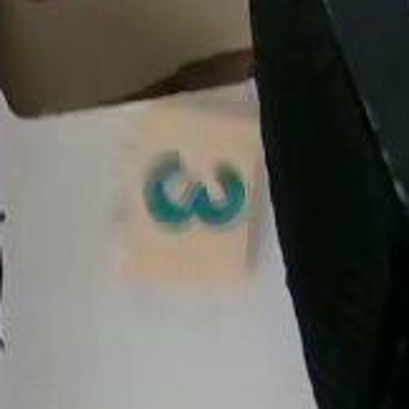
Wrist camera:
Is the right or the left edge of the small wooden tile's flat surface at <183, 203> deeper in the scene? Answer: right
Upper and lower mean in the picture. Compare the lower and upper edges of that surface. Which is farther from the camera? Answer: lower
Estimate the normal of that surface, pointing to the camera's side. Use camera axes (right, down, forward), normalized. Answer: (0.28, 0.16, -0.95)
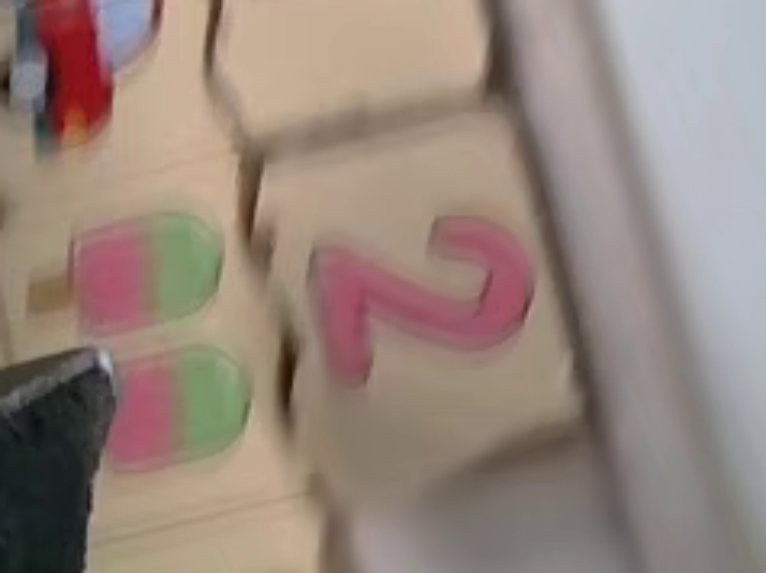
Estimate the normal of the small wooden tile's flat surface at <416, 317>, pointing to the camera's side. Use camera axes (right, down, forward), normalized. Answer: (-0.07, -0.16, -0.98)
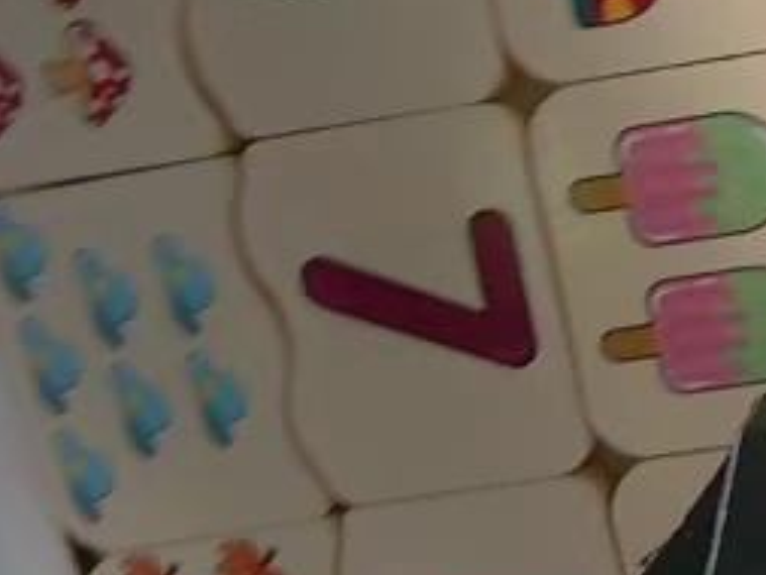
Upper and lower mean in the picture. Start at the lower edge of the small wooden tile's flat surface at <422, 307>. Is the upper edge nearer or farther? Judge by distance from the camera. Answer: nearer
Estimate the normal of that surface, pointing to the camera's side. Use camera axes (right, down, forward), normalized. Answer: (-0.42, 0.19, -0.89)
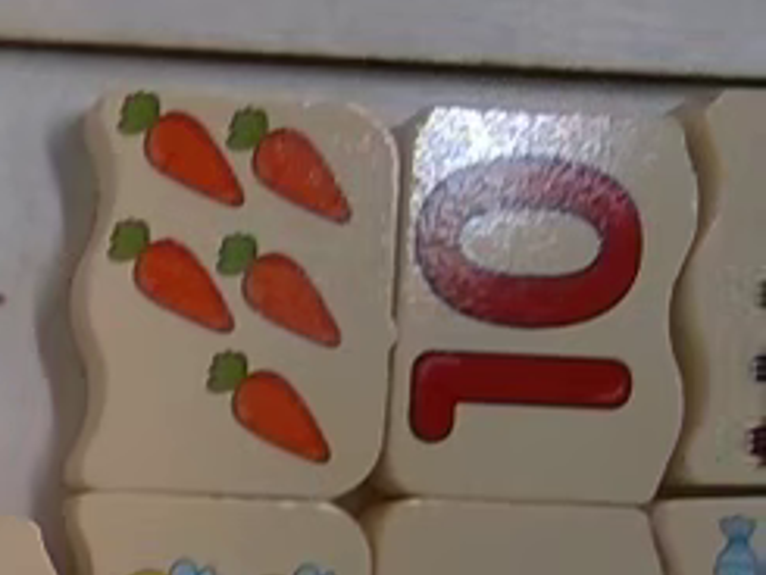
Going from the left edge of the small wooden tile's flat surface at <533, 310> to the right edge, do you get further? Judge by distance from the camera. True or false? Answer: true
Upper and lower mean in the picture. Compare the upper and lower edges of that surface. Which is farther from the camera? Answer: upper
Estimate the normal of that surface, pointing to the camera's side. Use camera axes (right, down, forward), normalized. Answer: (0.47, -0.18, -0.86)
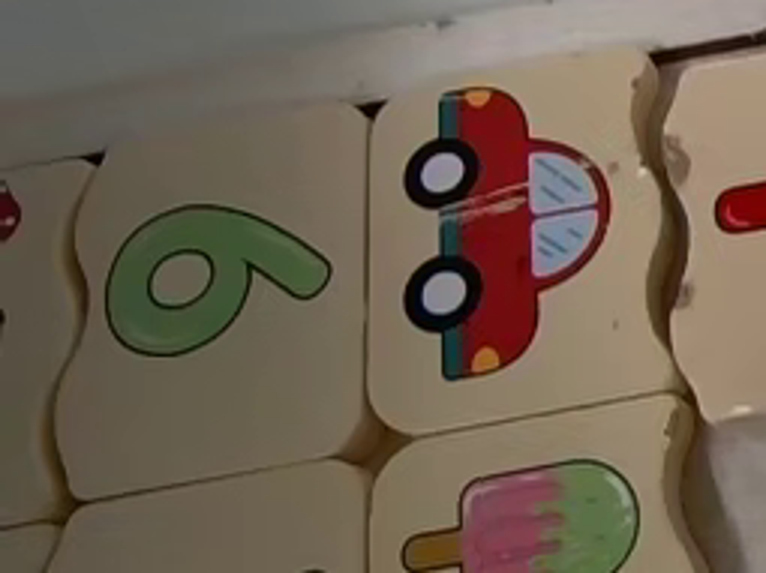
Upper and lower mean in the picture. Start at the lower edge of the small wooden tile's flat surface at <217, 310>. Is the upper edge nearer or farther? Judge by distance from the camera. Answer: farther
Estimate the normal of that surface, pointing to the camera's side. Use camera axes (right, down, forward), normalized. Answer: (-0.47, -0.35, -0.81)
